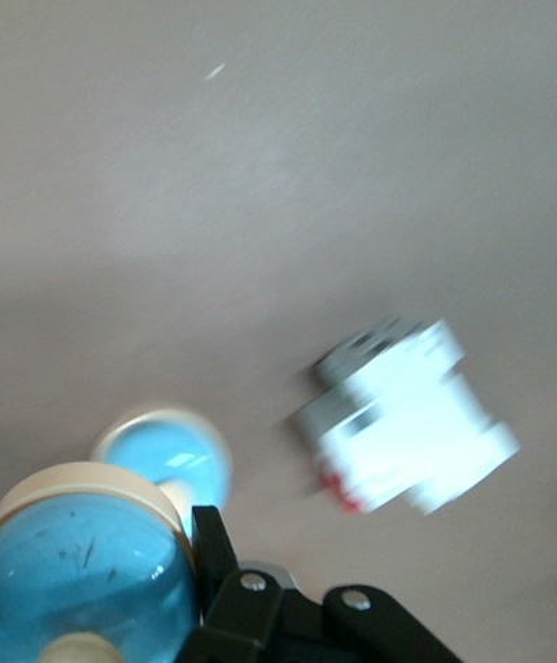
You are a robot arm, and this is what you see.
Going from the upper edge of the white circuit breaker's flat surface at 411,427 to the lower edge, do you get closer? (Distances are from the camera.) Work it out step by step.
Normal (right, down, forward): (0.31, 0.12, -0.94)
Result: No
